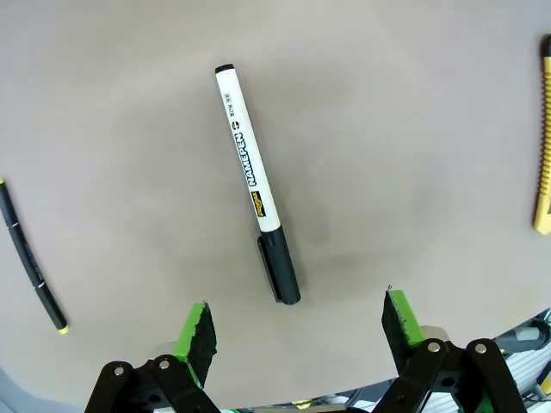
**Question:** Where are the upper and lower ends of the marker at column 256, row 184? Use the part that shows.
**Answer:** column 223, row 65 and column 290, row 304

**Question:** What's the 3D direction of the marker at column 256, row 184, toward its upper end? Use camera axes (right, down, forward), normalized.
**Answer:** (-0.25, -0.93, -0.29)

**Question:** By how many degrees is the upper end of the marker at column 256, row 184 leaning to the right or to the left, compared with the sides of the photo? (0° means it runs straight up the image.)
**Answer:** 16 degrees left

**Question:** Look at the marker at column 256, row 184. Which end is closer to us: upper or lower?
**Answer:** upper

